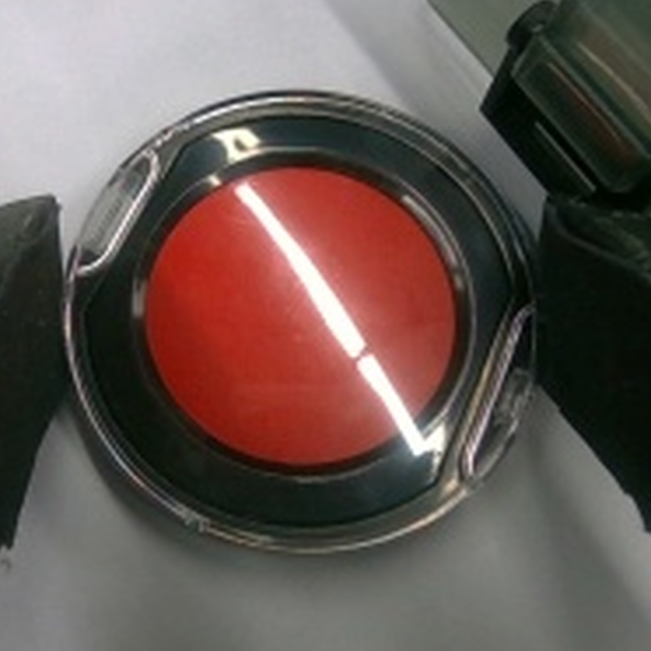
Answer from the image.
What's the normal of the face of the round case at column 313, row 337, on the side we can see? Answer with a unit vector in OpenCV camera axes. [0.08, -0.21, -0.98]
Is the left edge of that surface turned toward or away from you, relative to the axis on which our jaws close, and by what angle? away by 2°
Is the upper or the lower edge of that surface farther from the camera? upper
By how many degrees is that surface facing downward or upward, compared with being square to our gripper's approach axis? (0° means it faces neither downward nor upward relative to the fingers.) up by 34°
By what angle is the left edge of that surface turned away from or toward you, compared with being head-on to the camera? toward by 4°
